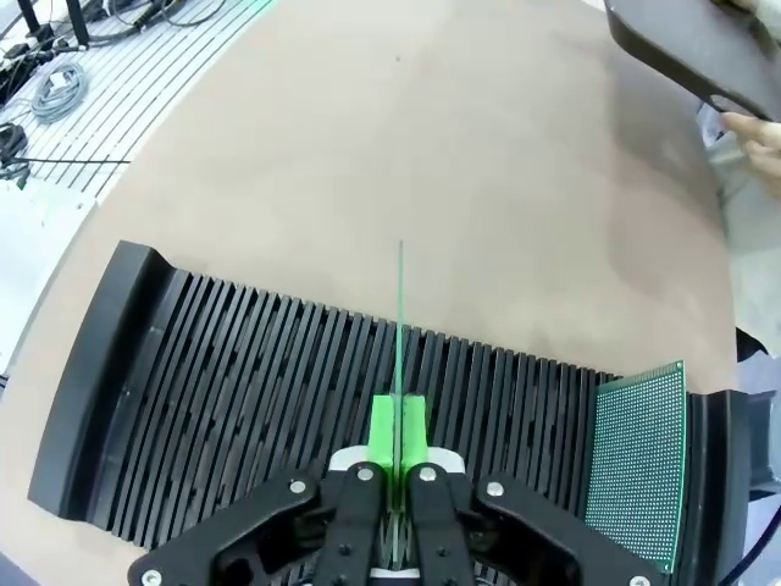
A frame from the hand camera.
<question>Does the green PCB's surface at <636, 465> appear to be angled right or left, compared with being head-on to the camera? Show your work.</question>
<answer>Normal (right, down, forward): (-0.92, -0.33, -0.21)
Result: Left.</answer>
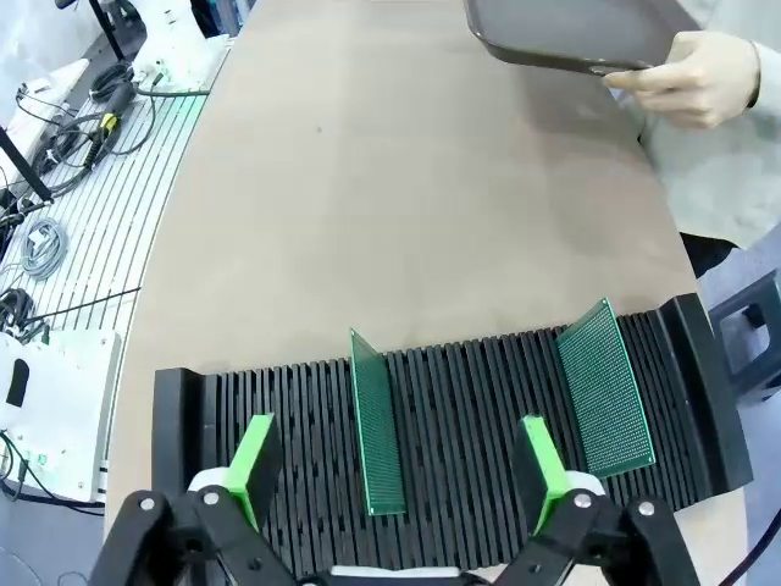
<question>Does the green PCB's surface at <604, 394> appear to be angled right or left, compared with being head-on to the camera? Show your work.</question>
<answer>Normal (right, down, forward): (-0.98, 0.02, -0.19)
Result: Left.</answer>
